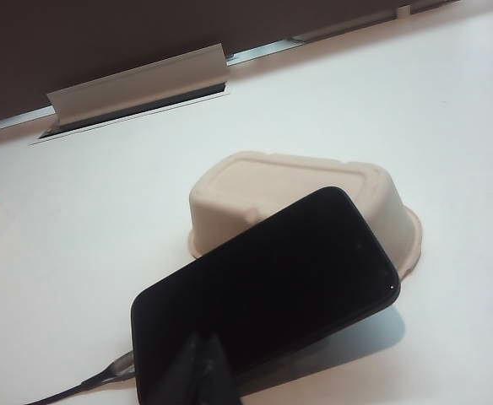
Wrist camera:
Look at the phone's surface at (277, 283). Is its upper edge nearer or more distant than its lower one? More distant
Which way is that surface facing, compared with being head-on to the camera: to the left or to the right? Left
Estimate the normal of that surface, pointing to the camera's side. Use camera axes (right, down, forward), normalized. x=-0.44, y=-0.47, z=-0.76
